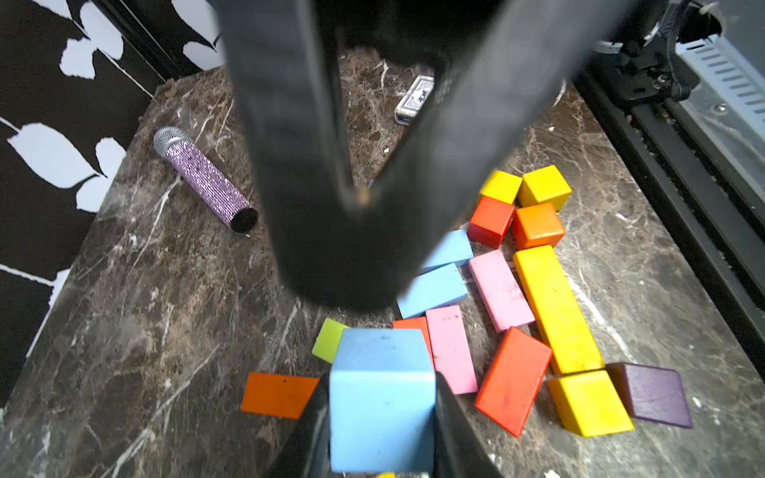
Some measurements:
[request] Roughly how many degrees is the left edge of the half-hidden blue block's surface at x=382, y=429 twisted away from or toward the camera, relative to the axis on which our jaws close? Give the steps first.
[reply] Normal (right, down, forward): x=0.04, y=0.11, z=-0.99
Line between the fingertips: x=1.00, y=0.00, z=0.02
Result: 1° toward.
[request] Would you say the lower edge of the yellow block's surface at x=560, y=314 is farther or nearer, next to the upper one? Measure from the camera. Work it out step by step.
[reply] Normal (right, down, forward): x=-0.20, y=-0.44, z=-0.88
Result: Nearer.
